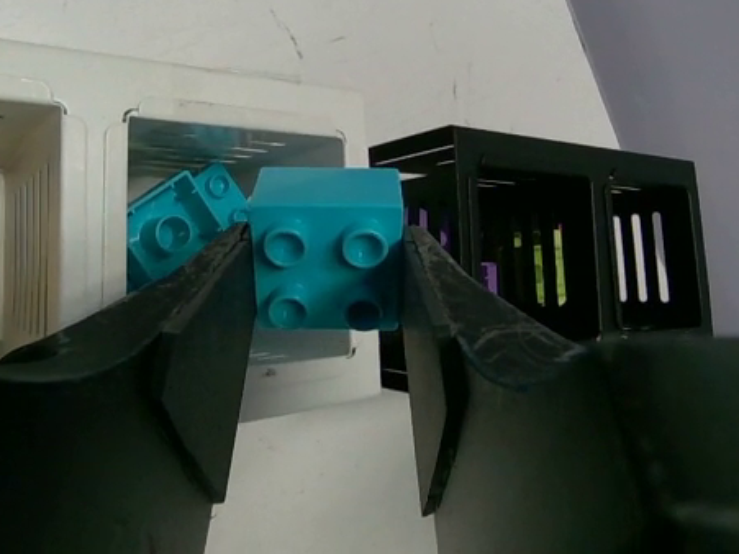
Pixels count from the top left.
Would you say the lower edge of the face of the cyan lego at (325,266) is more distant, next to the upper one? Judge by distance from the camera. yes
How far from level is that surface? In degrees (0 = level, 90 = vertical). 44 degrees
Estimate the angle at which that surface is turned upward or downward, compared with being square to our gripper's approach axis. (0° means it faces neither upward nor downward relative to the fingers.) 33 degrees up
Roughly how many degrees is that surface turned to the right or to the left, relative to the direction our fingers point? 0 degrees
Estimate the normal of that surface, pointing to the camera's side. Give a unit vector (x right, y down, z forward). (0.02, 0.46, -0.89)
